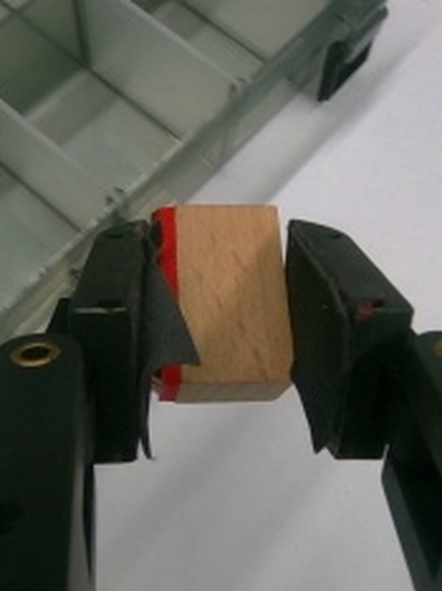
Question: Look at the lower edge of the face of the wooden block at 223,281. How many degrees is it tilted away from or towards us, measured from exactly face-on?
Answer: Towards us by 7°

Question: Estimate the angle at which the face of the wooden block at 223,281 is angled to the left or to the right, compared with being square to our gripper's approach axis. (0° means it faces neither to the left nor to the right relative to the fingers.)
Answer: To the right by 12°

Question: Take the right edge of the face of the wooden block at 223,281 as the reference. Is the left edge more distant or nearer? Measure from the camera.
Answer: Nearer

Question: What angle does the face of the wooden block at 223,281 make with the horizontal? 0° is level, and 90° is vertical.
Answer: 15°

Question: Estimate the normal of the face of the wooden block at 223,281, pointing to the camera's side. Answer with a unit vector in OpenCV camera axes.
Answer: (0.25, -0.10, -0.96)

